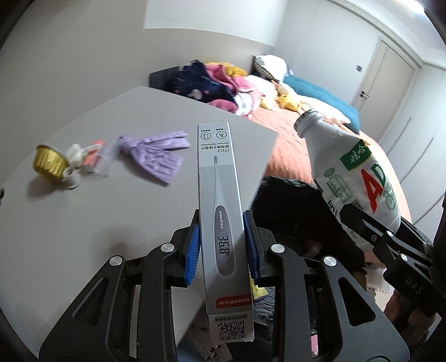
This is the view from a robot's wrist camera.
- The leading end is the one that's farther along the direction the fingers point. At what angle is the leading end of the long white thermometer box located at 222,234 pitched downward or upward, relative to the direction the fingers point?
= Up by 47°.
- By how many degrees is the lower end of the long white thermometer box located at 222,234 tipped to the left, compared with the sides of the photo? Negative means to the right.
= -6
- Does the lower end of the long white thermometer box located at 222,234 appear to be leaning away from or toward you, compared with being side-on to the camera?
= Toward.
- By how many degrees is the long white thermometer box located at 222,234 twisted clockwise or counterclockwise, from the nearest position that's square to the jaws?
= CCW by 8°.
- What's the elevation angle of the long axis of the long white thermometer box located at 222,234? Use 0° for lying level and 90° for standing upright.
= 12°.
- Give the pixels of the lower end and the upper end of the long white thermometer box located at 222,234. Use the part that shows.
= 234,343 and 212,122
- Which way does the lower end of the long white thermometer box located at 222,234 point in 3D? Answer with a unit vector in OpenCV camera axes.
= (0.10, 0.89, -0.45)
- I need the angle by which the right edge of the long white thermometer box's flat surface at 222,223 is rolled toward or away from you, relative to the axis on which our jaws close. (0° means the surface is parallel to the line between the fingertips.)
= Toward by 1°.
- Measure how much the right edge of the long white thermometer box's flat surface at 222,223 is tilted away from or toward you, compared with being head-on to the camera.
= Toward by 1°.
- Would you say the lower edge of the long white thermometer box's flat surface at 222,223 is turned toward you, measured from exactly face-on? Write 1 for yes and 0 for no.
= 1
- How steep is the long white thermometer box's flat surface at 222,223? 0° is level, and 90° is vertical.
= 18°.
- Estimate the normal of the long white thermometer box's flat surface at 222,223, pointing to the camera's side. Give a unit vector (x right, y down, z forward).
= (-0.01, -0.45, -0.89)
